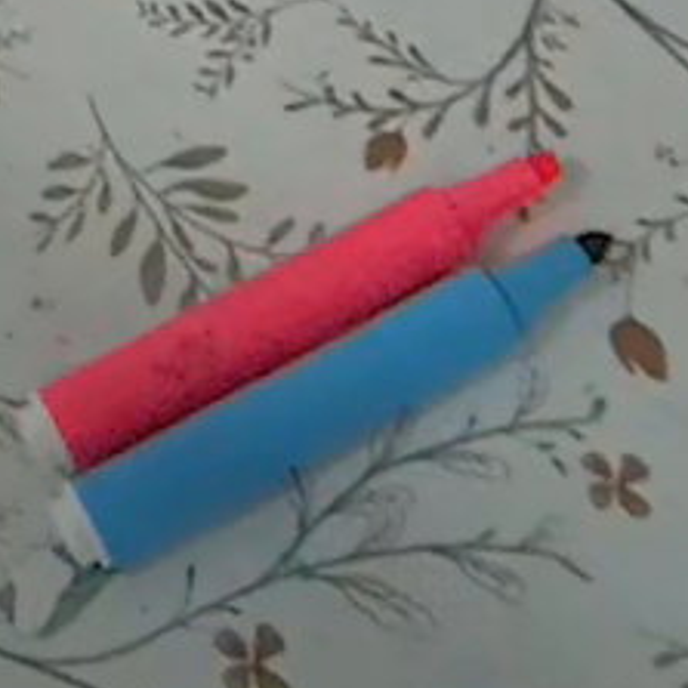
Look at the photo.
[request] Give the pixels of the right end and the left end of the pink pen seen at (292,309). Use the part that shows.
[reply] (564,165) and (33,446)
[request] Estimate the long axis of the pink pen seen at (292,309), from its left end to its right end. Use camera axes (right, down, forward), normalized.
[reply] (0.85, -0.49, 0.21)
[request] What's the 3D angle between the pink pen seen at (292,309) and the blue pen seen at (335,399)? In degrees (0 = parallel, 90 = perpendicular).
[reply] 1 degree
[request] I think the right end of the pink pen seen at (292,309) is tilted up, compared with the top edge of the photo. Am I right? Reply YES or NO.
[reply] YES
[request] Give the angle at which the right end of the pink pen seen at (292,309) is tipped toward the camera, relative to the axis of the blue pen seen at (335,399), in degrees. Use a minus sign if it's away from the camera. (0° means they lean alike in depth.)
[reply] -1
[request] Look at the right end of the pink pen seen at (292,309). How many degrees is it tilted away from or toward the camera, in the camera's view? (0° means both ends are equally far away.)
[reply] Away from the camera by 12 degrees
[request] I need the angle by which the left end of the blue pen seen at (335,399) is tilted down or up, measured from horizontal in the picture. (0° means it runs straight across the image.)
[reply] Down by 29 degrees
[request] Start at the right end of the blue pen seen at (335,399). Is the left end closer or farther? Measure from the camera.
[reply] Closer
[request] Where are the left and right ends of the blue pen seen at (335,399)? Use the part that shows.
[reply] (72,547) and (609,245)
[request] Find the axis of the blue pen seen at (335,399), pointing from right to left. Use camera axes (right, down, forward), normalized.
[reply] (-0.84, 0.51, -0.19)
